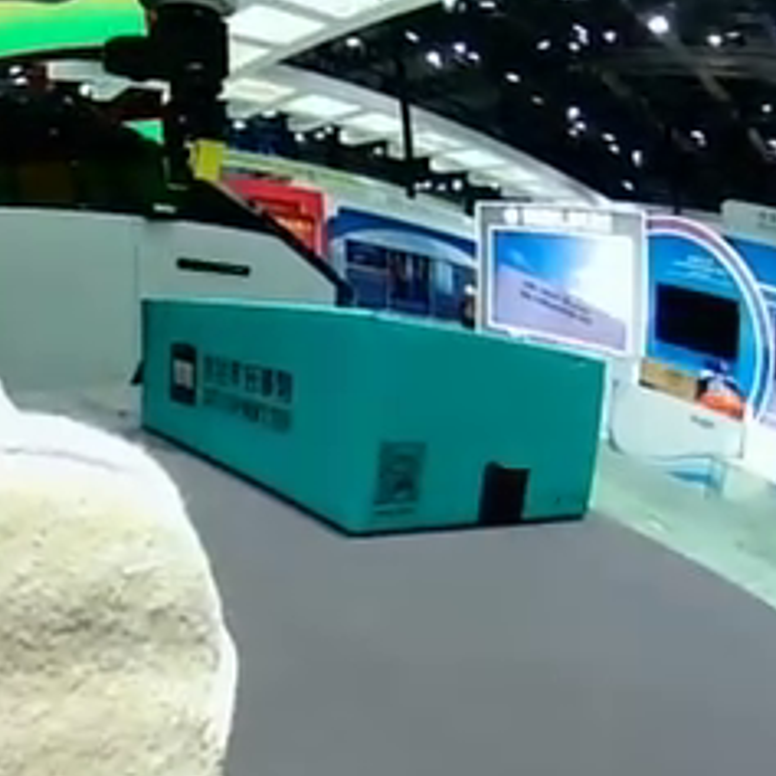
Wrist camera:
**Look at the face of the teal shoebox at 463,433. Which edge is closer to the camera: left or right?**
The left edge

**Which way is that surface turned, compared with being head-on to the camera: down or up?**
Down

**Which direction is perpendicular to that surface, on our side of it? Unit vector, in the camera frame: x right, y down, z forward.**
(0.66, 0.13, -0.74)

